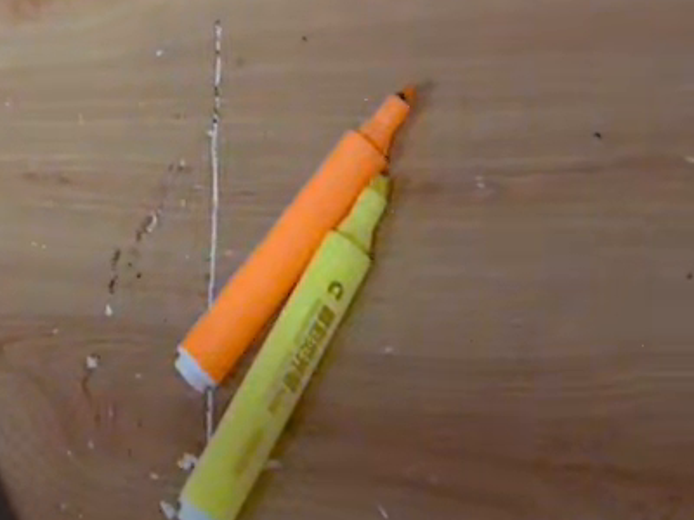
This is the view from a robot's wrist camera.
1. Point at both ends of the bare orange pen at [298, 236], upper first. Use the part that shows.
[407, 92] and [187, 383]
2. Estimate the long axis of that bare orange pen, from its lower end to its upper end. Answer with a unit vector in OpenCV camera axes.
[0.62, -0.76, 0.17]
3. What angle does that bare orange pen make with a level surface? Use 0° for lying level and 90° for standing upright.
0 deg
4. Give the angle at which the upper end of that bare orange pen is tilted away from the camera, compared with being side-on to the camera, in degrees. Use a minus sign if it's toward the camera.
9
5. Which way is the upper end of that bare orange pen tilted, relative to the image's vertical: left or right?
right
